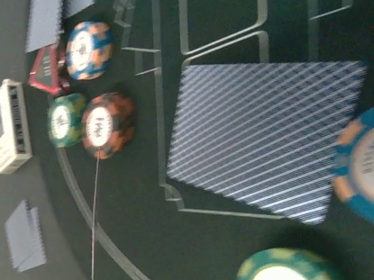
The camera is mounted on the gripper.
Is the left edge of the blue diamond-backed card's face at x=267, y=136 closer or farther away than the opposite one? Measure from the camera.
Farther away
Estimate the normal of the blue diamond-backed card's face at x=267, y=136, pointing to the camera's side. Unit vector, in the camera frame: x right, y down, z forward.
x=-0.68, y=-0.03, z=-0.73
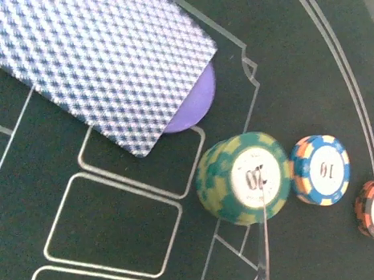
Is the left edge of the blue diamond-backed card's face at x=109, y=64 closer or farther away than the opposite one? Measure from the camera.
Closer
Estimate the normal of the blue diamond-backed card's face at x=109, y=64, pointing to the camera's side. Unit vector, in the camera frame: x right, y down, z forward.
x=0.36, y=-0.12, z=-0.92
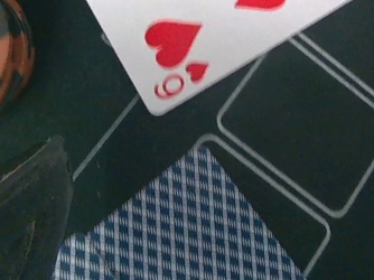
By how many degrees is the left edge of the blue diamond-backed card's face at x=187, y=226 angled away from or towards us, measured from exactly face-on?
5 degrees towards
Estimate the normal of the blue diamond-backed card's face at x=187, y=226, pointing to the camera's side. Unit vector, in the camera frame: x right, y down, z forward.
x=0.08, y=0.12, z=-0.99
